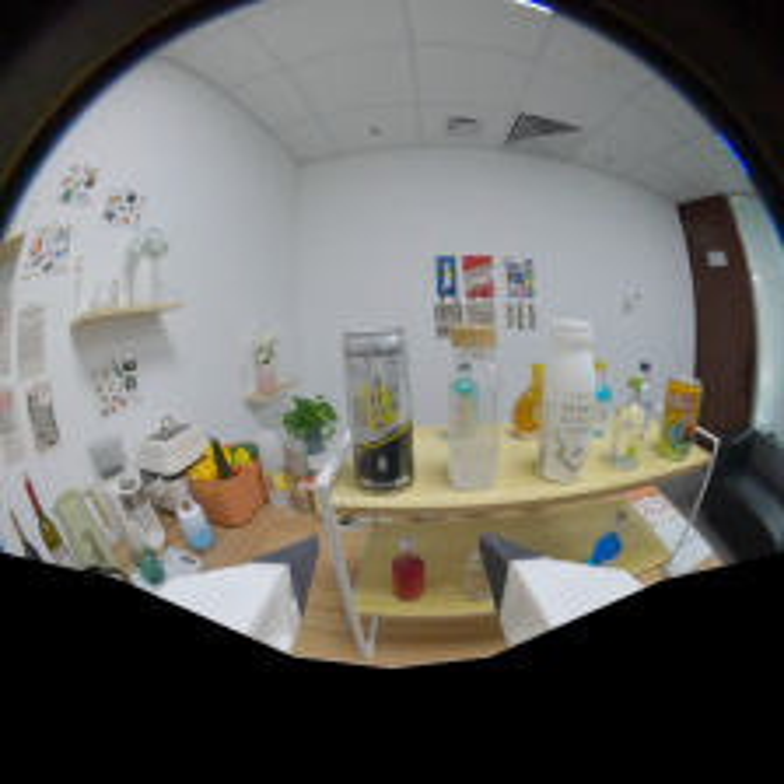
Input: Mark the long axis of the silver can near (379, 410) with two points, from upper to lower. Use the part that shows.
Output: (372, 329) and (386, 492)
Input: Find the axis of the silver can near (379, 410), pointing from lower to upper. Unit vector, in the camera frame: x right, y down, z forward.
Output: x=-0.07, y=-0.96, z=-0.26
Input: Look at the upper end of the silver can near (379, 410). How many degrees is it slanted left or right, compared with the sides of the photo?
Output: 5° left.
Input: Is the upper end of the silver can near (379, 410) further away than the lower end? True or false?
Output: False.
